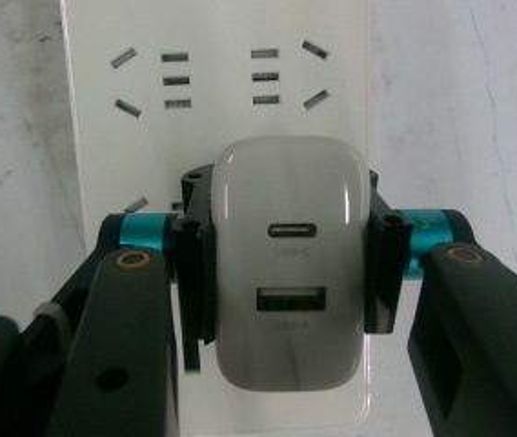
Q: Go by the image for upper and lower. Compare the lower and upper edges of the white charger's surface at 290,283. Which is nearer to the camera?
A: upper
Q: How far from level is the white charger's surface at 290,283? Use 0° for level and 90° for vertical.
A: 1°
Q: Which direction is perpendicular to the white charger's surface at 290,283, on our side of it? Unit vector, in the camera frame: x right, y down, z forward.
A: x=0.05, y=0.14, z=-0.99
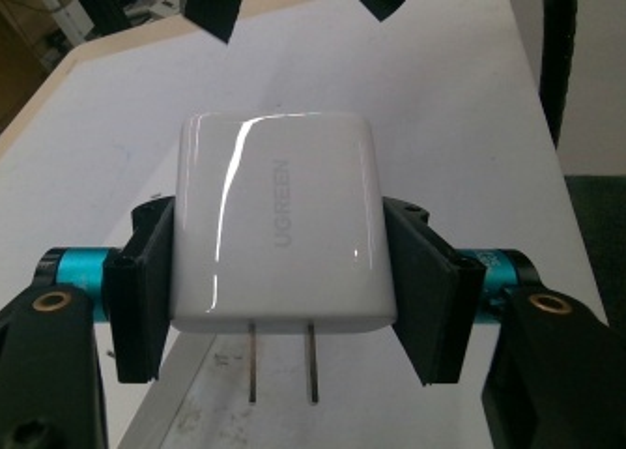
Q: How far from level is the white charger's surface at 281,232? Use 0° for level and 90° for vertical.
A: 26°
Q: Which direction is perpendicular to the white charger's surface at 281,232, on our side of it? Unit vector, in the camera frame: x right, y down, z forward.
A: x=0.10, y=-0.39, z=-0.91
